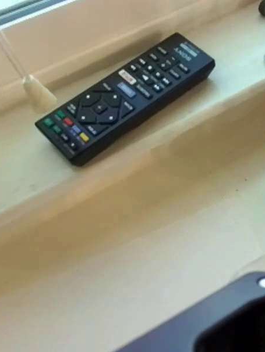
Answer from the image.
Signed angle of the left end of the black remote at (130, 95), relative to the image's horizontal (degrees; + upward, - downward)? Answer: -35
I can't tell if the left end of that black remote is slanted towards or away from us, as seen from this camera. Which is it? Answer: towards
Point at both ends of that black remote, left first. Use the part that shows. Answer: (54, 148) and (204, 44)
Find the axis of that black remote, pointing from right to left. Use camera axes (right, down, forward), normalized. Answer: [-0.77, 0.62, -0.17]
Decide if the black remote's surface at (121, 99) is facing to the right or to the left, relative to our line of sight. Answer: left
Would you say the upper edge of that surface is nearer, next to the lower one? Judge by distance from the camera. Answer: no
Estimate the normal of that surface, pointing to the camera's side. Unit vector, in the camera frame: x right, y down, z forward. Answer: [-0.23, -0.52, -0.82]
